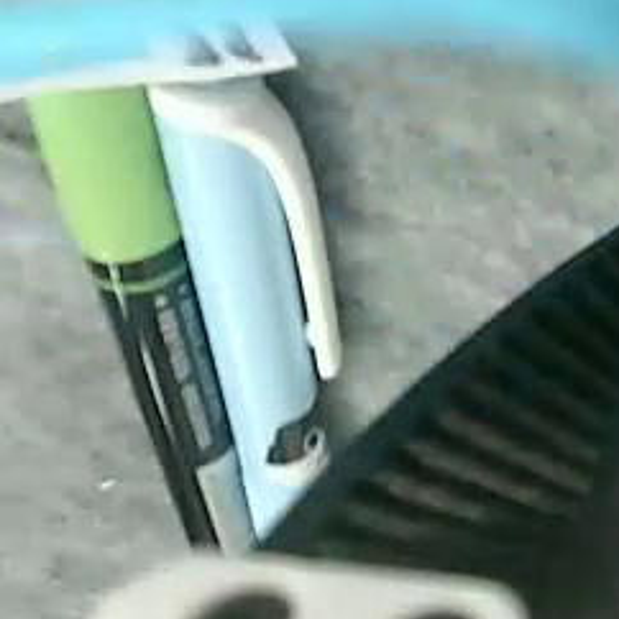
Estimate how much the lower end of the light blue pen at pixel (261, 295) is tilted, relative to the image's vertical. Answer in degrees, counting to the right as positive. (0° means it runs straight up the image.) 10
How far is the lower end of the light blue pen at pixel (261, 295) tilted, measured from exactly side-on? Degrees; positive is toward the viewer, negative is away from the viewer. -48
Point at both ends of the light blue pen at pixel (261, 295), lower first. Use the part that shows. (301, 524) and (223, 76)
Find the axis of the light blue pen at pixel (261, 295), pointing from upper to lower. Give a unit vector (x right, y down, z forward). (0.12, 0.67, 0.74)
